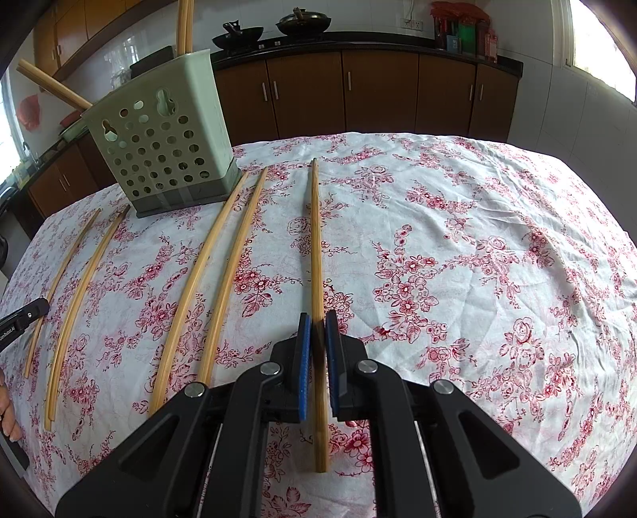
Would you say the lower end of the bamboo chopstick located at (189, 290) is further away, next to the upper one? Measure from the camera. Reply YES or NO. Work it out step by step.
Ends: lower (153, 415); upper (246, 171)
Axis, upper to lower (right, down, forward): x=-0.06, y=0.77, z=-0.64
Result: NO
